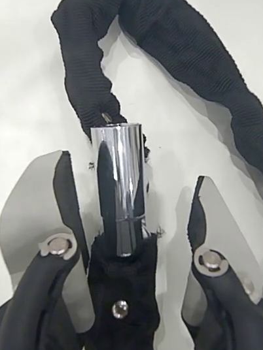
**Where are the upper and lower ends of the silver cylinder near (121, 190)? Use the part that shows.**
(117, 124) and (125, 256)

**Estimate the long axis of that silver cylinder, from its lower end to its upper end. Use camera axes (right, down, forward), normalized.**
[-0.06, -1.00, -0.08]

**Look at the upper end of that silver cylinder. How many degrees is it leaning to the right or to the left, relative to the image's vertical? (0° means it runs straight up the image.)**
4 degrees to the left.

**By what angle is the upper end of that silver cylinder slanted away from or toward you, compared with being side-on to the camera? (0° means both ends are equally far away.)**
7 degrees toward me.

